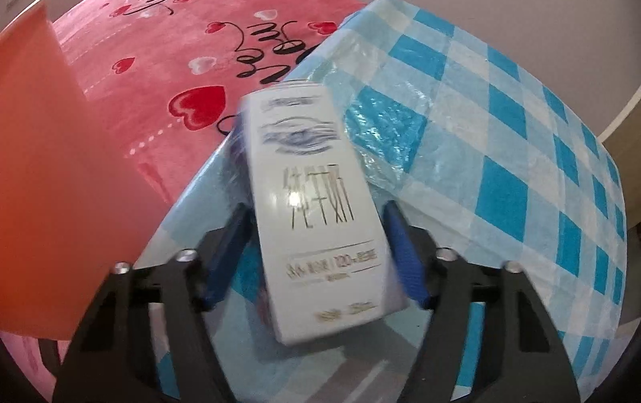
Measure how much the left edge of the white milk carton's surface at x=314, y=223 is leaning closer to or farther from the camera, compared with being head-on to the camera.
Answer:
Closer by 7°.
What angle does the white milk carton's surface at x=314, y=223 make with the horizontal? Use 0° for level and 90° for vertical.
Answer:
2°.
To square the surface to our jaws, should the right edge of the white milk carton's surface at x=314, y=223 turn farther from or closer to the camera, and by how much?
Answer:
Turn it closer to the camera by 6°.
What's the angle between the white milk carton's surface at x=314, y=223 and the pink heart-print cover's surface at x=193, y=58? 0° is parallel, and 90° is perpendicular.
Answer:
4°.
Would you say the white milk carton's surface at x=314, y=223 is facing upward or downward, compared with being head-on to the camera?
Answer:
Up.
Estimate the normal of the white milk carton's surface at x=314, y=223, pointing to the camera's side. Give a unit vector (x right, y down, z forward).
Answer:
(0.14, -0.34, -0.93)
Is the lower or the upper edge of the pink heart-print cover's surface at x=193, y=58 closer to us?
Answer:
Lower.
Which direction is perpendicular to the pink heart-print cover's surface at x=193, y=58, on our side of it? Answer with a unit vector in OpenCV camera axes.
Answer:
(0.08, -0.31, -0.95)
